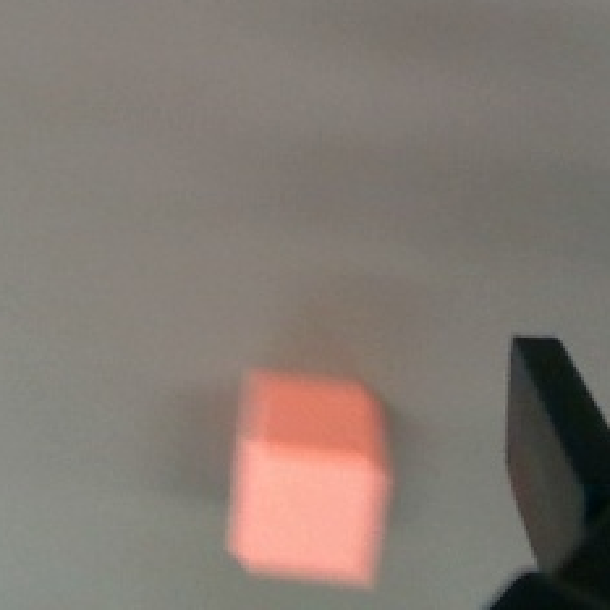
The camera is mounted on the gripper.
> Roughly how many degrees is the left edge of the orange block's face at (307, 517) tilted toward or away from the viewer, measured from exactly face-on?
4° toward the viewer
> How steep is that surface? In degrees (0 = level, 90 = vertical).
2°
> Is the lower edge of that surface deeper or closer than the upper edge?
deeper
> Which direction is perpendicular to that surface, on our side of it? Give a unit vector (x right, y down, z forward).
(0.05, 0.48, -0.88)
